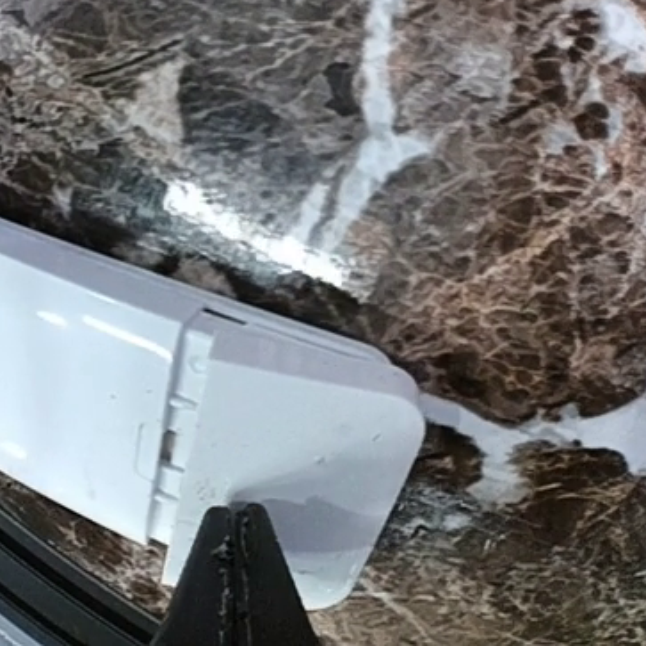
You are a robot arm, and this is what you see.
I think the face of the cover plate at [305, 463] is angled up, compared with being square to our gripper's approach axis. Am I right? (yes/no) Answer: Yes
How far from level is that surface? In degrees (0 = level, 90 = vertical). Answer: 8°
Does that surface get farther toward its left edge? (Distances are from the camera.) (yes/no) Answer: Yes
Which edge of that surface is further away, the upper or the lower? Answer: The lower edge
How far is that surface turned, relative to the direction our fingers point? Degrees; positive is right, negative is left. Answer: -14
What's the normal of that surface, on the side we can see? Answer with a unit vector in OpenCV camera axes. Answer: x=-0.11, y=0.35, z=-0.93
